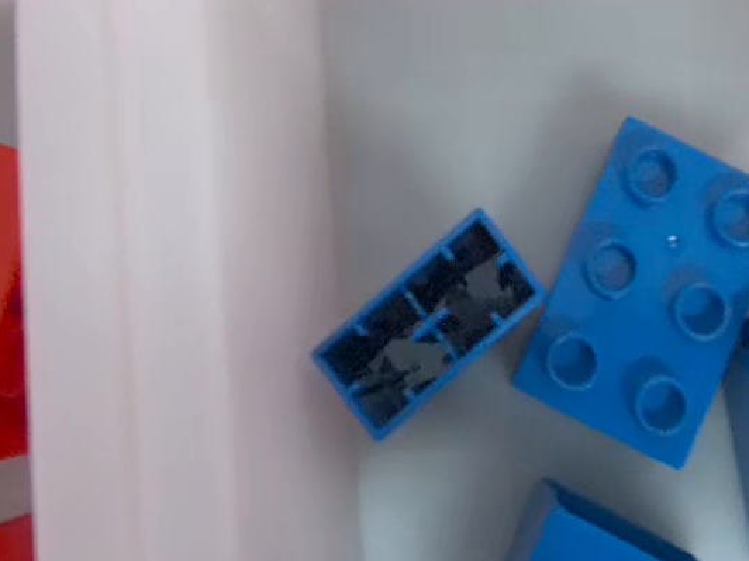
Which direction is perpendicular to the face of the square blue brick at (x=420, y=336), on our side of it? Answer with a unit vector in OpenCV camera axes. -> x=0.00, y=-0.04, z=-1.00
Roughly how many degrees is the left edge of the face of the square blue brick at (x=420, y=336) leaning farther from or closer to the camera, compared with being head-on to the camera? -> Closer by 3 deg.
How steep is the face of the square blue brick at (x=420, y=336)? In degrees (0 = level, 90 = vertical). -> 9 deg.
